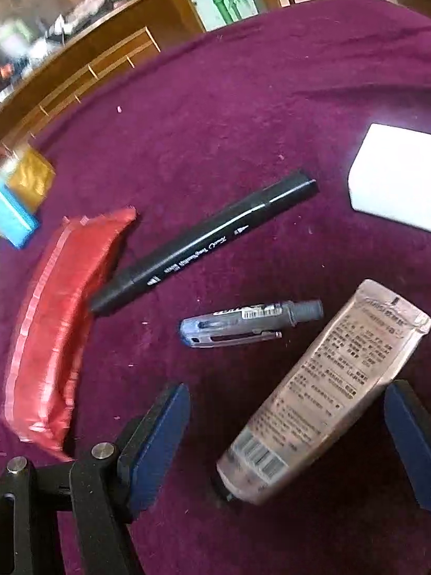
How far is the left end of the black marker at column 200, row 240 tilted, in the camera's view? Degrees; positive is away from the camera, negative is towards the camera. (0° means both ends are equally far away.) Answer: 13
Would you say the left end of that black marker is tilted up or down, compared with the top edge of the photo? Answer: down
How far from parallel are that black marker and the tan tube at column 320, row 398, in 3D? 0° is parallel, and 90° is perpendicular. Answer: 22°
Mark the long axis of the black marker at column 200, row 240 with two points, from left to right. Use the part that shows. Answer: column 91, row 311 and column 315, row 179
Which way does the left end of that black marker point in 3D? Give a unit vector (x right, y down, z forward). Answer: x=-0.85, y=0.48, z=0.21
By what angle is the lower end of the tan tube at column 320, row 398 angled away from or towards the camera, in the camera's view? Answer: 2° away
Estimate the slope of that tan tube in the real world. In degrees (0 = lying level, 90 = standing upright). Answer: 0°
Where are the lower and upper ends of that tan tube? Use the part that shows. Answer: column 228, row 493 and column 405, row 296
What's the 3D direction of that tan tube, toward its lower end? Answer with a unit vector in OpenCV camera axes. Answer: x=-0.68, y=0.74, z=-0.01
